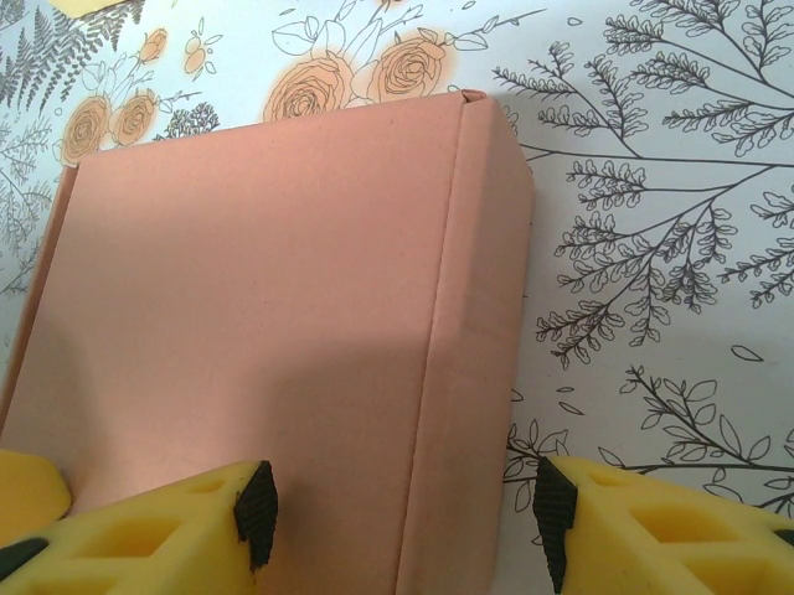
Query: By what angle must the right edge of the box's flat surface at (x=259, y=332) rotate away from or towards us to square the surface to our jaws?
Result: Turn it away from us by 25 degrees.
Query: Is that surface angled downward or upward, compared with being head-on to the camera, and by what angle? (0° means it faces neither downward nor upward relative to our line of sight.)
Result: Up by 13 degrees.
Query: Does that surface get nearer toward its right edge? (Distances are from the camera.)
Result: Yes.
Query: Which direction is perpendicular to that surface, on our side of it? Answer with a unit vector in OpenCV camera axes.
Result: x=-0.44, y=-0.22, z=-0.87
